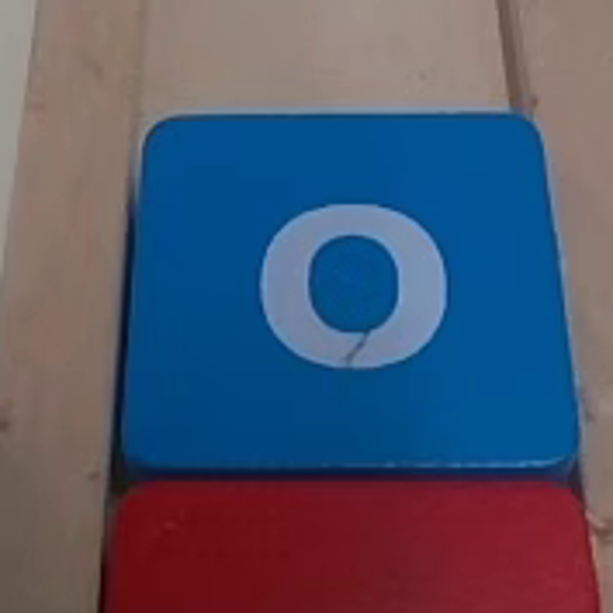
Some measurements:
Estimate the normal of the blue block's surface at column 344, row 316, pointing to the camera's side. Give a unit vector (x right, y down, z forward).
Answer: x=0.01, y=-0.55, z=-0.84
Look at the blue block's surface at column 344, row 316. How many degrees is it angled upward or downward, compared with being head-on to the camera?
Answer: 33° upward
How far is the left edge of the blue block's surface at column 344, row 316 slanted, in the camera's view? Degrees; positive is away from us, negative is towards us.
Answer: -2
